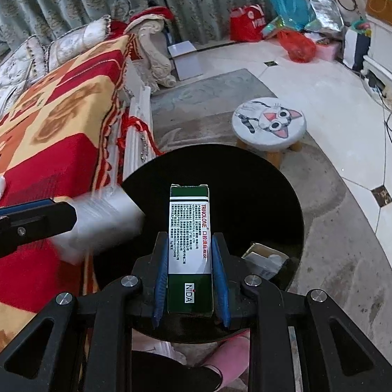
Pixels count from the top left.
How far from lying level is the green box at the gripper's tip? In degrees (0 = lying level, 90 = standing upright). 6 degrees.
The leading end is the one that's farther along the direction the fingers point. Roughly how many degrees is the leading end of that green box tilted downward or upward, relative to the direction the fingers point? 46 degrees up.
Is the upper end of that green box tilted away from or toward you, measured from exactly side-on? Away.
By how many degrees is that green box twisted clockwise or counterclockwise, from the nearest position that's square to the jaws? 2 degrees CW.
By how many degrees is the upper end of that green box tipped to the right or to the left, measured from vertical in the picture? 1 degree right.
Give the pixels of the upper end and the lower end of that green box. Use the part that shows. [190, 184] and [187, 316]
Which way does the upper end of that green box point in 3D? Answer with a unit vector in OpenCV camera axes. (0.00, -0.89, 0.45)
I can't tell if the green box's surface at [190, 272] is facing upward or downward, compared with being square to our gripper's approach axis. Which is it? Up.
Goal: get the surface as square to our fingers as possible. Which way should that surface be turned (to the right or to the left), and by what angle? Turn it 1 degree left.
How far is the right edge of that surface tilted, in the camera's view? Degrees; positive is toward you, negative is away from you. -2
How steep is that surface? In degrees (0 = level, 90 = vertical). 18 degrees.
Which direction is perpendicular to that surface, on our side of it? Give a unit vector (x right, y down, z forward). (0.06, -0.42, -0.91)
